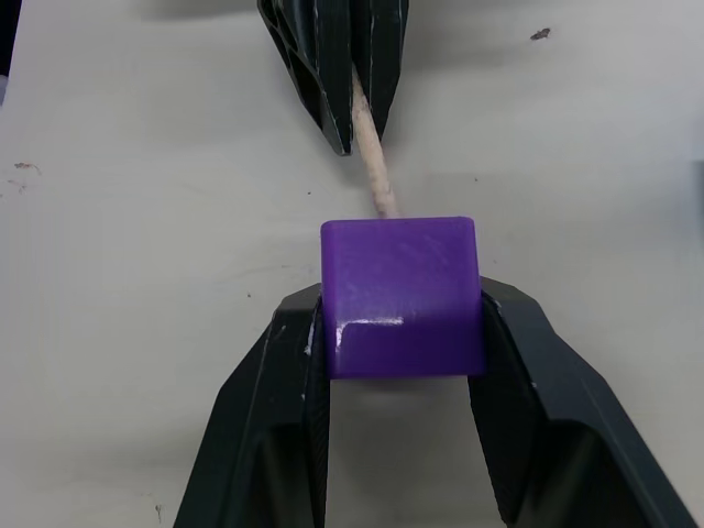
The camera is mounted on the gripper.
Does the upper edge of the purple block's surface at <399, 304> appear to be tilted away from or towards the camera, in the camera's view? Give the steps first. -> Normal (right, down, forward): x=-0.08, y=-0.24, z=-0.97
Result: Away from the camera.
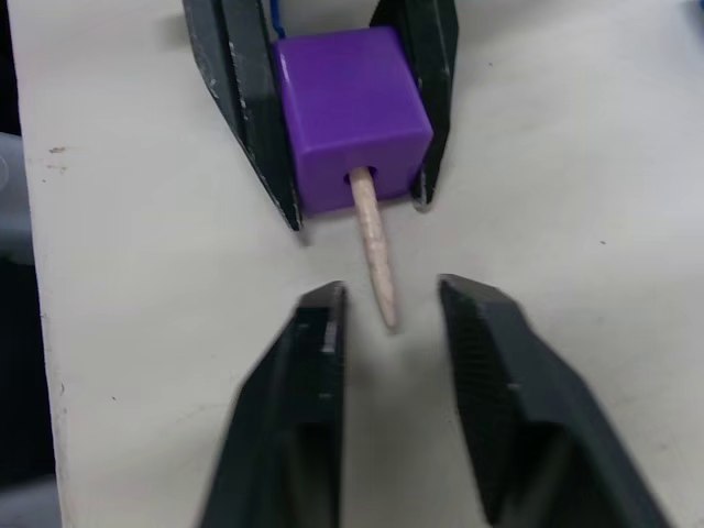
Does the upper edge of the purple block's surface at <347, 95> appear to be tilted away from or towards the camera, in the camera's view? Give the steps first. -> Normal (right, down, forward): x=0.04, y=-0.32, z=-0.95
Result: Away from the camera.
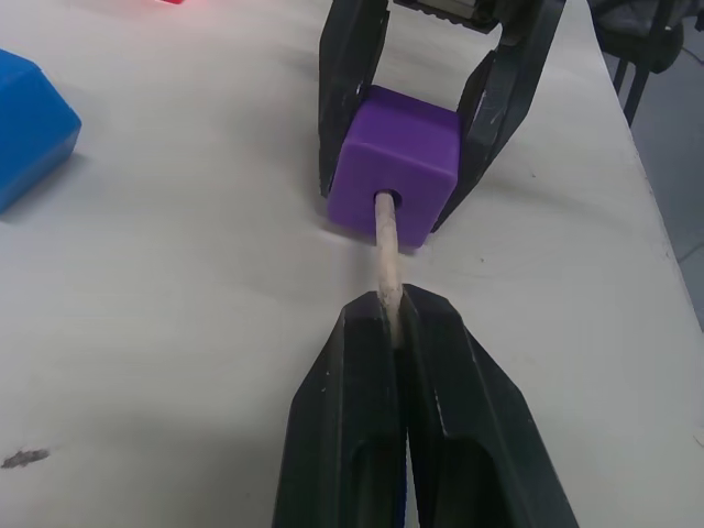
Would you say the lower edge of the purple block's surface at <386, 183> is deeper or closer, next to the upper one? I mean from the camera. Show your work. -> Normal (right, down, forward): x=-0.22, y=0.70, z=-0.68
Result: Deeper.
